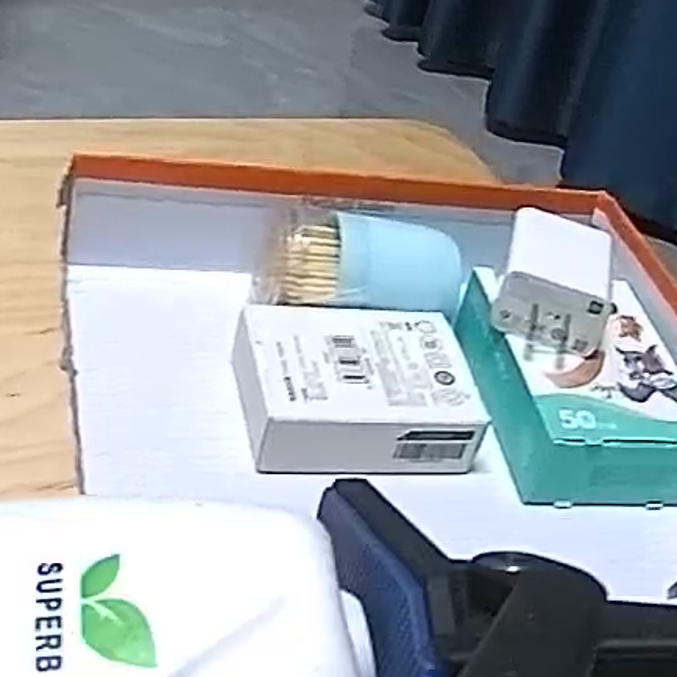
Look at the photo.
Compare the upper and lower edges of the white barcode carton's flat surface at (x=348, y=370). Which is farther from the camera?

upper

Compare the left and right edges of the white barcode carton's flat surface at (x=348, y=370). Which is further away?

right

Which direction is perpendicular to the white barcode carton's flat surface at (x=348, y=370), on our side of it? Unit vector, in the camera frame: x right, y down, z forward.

(0.23, -0.75, -0.62)

